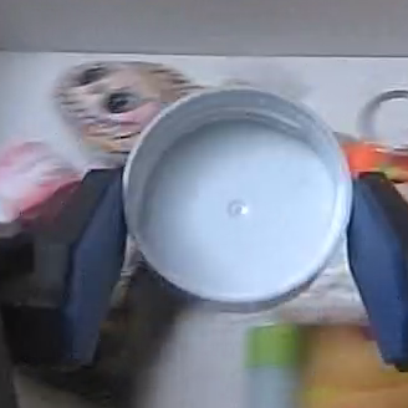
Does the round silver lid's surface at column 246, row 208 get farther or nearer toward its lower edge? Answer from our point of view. nearer
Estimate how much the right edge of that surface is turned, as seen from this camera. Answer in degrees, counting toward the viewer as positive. 4
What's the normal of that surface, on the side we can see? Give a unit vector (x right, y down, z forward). [-0.11, -0.23, -0.97]
